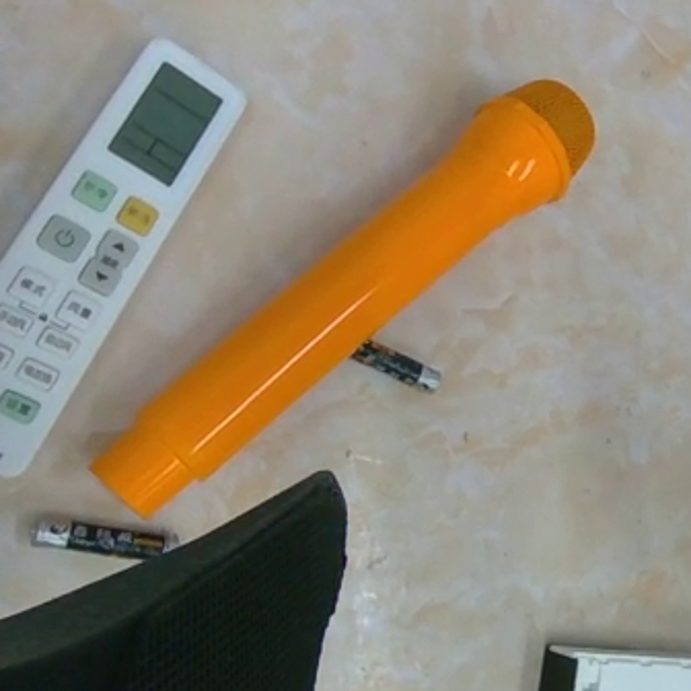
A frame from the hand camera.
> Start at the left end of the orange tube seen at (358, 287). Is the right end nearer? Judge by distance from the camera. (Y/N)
N
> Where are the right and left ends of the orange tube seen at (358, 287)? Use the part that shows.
(577, 96) and (121, 498)
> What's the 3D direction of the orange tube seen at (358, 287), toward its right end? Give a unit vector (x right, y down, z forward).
x=0.70, y=-0.66, z=0.27
